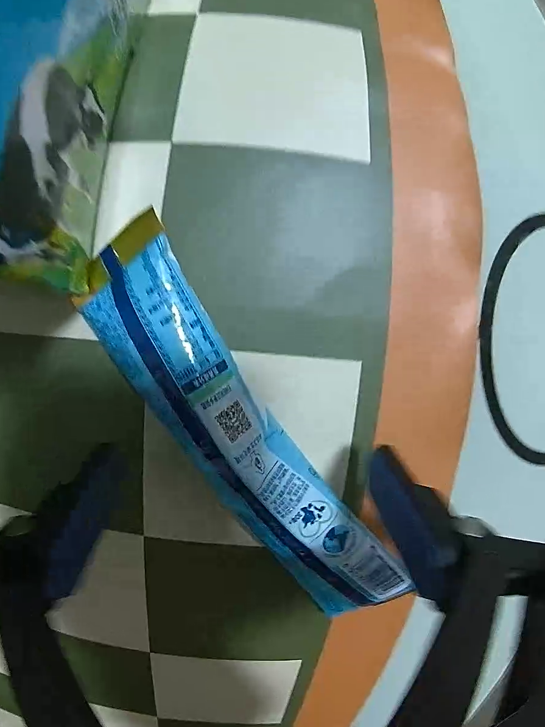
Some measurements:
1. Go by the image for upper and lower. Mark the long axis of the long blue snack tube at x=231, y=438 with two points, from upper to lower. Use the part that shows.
x=96, y=244 and x=379, y=618
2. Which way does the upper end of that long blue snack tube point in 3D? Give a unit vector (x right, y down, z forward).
x=-0.58, y=-0.81, z=-0.08
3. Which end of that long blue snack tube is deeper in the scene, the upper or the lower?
lower
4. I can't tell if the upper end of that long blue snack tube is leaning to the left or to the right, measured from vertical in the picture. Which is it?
left
